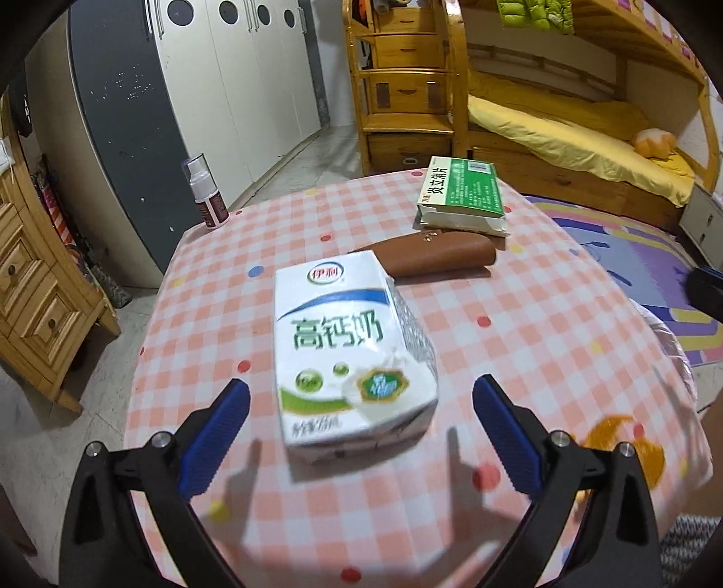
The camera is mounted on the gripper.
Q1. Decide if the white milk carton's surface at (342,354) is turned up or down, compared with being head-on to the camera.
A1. up

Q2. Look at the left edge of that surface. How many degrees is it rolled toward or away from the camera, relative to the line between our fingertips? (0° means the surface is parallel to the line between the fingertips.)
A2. away by 5°

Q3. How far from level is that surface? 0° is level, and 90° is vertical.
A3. 3°

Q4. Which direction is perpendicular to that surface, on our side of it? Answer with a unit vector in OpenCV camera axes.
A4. (-0.08, -0.68, -0.73)

